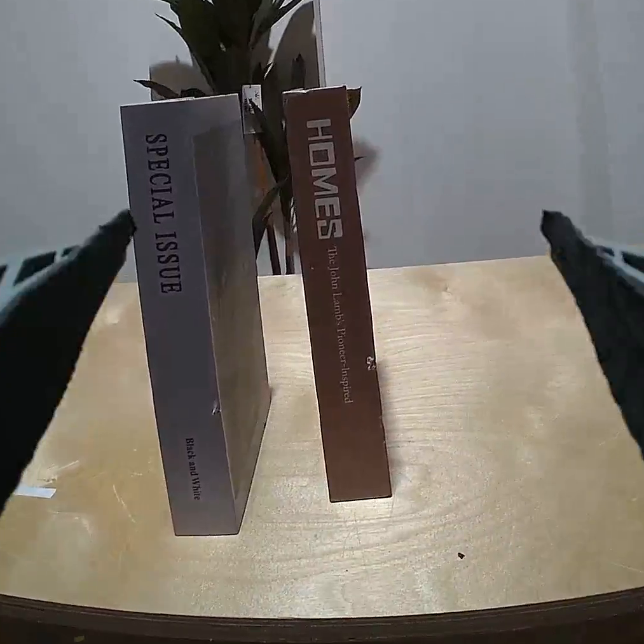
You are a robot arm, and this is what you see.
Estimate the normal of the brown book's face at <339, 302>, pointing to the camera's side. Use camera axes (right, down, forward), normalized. (-0.04, 0.37, -0.93)
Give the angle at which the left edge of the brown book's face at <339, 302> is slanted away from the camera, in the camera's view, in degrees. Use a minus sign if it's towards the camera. 1
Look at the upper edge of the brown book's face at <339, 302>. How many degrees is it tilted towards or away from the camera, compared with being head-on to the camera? Towards by 20 degrees
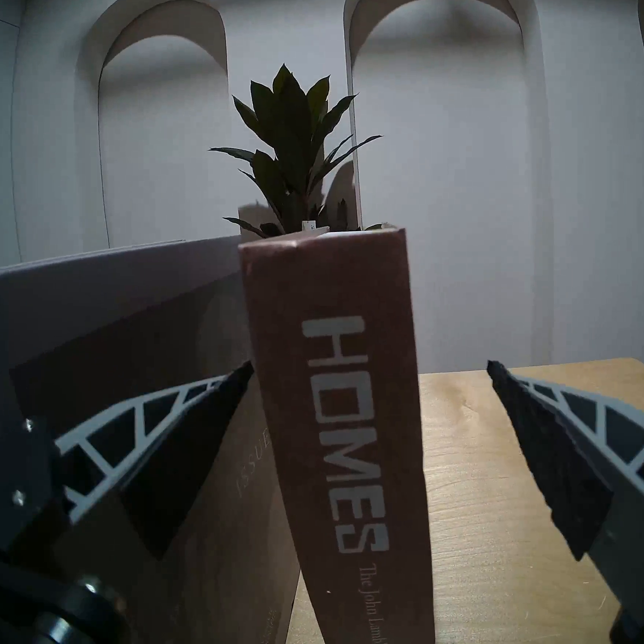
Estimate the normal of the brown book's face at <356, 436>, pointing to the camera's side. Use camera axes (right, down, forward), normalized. (-0.15, 0.29, -0.94)
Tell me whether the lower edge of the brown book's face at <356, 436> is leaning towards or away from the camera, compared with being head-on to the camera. Away
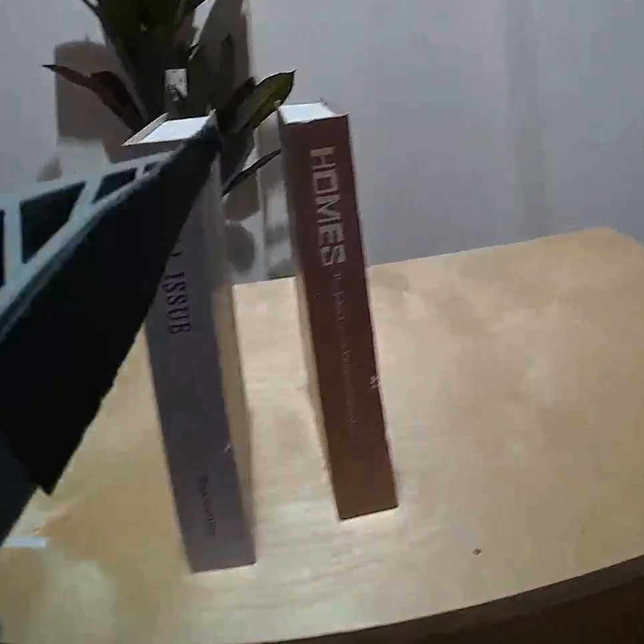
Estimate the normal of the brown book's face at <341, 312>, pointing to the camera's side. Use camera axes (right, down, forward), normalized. (0.10, 0.38, -0.92)
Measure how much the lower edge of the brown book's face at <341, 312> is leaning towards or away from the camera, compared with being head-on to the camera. Away by 22 degrees
